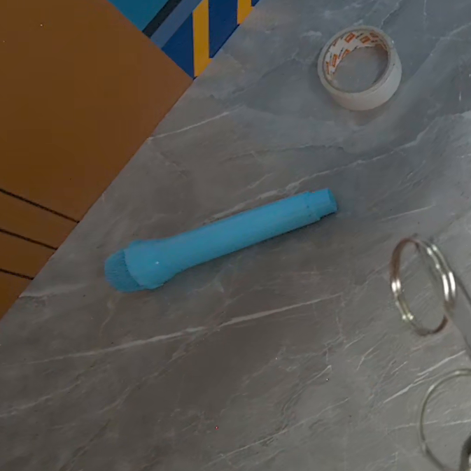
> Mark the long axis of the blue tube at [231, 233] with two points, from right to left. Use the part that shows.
[333, 196] and [107, 278]
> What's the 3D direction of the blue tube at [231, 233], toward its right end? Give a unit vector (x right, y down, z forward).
(0.86, -0.35, -0.37)
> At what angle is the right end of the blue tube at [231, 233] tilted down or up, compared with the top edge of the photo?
20 deg up
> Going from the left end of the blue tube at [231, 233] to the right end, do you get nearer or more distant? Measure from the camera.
nearer
